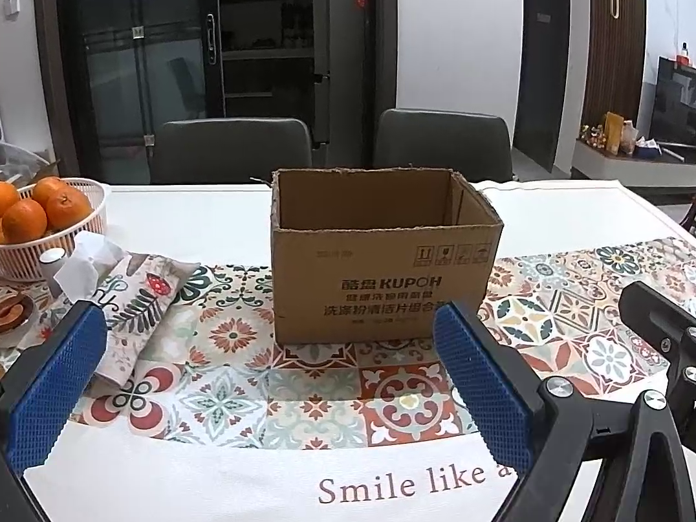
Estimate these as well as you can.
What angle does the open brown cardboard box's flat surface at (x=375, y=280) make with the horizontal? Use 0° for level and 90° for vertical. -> 89°.
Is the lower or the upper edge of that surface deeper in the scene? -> Lower.
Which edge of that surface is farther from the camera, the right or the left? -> Right.
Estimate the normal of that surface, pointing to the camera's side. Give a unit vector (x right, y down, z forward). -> (0.11, 0.58, -0.80)
